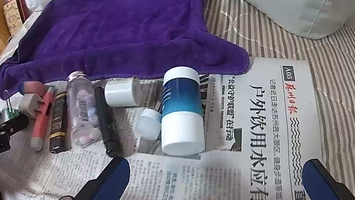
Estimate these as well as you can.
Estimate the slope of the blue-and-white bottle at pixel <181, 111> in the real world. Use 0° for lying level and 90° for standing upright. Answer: 4 deg
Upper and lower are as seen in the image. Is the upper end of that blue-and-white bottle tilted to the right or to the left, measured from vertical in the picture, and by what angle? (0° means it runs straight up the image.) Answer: 3 deg left
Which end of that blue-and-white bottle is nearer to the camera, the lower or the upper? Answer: lower
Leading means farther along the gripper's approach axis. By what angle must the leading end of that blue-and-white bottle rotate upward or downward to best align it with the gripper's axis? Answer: turn it 47 deg down
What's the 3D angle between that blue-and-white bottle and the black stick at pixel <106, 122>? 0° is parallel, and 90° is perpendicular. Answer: 23 deg
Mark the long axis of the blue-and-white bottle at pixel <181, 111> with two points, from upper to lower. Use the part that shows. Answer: <180, 66> and <184, 156>
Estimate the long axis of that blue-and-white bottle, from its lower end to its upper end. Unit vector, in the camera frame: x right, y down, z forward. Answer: x=-0.03, y=-0.87, z=0.49
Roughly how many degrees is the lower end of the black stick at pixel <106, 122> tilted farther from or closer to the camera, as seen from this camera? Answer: 35 deg closer
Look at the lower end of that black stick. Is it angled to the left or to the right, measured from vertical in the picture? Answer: right
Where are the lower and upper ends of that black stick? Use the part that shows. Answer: <117, 158> and <98, 86>
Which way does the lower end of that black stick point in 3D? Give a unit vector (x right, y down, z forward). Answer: x=0.40, y=0.75, z=-0.53
